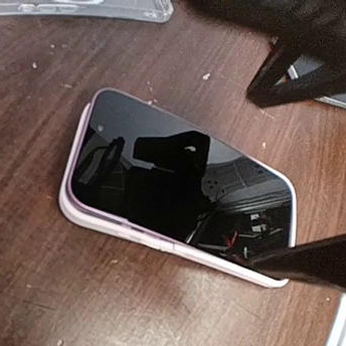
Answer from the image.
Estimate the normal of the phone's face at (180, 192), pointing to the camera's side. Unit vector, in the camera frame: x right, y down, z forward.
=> (0.48, -0.37, -0.79)
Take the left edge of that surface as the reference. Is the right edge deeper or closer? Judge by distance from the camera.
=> Deeper
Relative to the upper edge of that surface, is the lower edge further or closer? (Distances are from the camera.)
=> Closer
